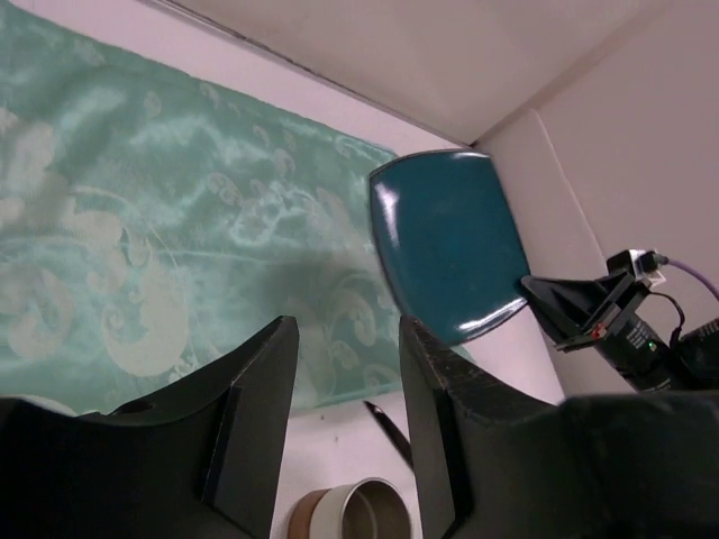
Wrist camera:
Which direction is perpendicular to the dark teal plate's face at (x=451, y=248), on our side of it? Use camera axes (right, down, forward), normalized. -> (0.43, -0.18, -0.88)
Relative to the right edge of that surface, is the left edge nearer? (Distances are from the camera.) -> yep
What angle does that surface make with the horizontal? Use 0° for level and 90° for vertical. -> 22°
